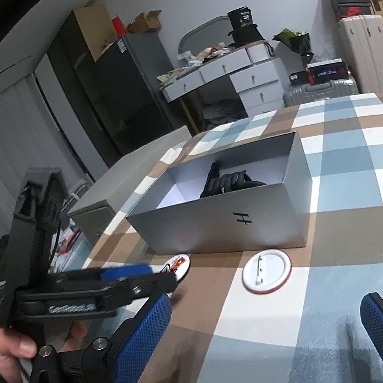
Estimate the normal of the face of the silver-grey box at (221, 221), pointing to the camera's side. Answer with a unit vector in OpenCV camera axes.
[-0.43, 0.59, -0.68]
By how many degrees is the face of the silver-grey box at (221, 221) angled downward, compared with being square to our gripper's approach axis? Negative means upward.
31
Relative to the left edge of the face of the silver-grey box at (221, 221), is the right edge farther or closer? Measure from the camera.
closer
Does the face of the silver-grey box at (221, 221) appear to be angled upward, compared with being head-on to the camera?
no
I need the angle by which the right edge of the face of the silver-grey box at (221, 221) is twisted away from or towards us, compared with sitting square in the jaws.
towards by 12 degrees
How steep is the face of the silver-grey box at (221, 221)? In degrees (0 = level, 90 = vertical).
89 degrees
